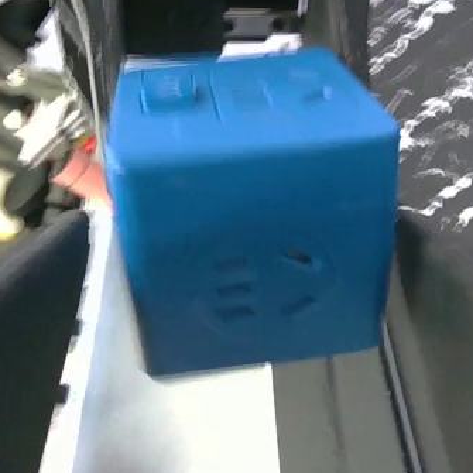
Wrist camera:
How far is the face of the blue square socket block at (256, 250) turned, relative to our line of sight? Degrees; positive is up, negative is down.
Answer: -37
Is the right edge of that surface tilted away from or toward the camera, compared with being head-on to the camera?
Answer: Away from the camera.
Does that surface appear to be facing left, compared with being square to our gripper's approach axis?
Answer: No.
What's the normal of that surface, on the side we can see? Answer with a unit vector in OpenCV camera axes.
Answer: (0.13, 0.58, -0.81)
